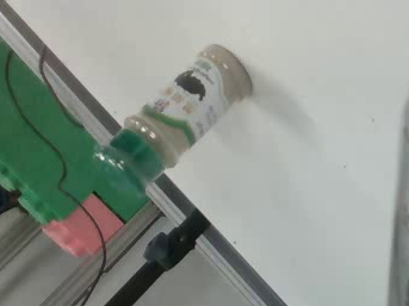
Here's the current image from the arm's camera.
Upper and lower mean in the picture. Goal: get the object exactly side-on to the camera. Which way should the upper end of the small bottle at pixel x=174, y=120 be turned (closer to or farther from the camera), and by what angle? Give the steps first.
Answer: Ends: upper x=235, y=57; lower x=112, y=184
Axis, lower to upper (right, down, forward): x=0.63, y=-0.69, z=0.36
Result: Turn it closer to the camera by 22 degrees.
